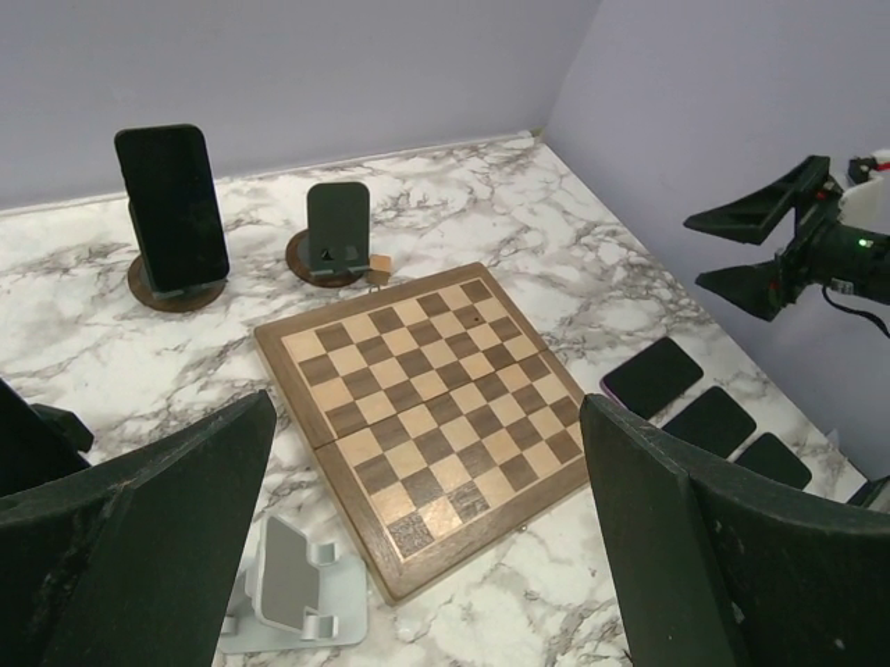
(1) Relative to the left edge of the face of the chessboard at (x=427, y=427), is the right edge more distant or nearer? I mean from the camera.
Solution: more distant
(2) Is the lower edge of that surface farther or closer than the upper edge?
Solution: closer
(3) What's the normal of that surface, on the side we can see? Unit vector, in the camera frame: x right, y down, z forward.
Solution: [0.27, -0.59, -0.76]
